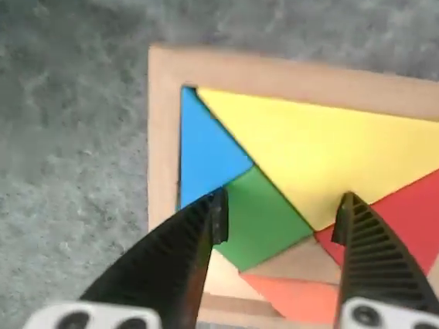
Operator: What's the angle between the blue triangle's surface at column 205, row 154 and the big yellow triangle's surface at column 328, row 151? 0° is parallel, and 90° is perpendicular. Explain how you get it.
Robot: Normal (right, down, forward): x=-0.15, y=0.54, z=-0.83
Other normal: x=-0.10, y=0.55, z=-0.83
Result: 3°
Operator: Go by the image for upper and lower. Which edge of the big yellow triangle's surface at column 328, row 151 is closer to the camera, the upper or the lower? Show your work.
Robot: Normal (right, down, forward): x=-0.10, y=0.55, z=-0.83
Result: upper
